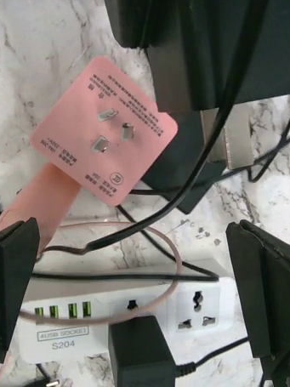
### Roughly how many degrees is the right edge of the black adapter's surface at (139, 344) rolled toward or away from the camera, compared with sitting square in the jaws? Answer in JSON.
{"direction": "away", "degrees": 4}

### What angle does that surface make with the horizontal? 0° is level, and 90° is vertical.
90°

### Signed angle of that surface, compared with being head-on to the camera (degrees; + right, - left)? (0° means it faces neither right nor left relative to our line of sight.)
4

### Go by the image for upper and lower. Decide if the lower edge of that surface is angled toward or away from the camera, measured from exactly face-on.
Toward

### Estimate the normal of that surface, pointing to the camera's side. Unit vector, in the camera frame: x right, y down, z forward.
(0.04, -0.97, -0.22)

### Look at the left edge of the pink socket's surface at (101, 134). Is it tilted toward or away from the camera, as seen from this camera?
Toward

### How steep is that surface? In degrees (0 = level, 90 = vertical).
5°

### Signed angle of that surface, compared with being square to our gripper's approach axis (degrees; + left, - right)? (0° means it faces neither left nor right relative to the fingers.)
-22

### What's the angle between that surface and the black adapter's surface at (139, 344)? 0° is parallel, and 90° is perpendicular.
87°

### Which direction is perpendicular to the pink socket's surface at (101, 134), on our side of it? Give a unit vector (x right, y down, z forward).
(0.30, 0.28, -0.91)

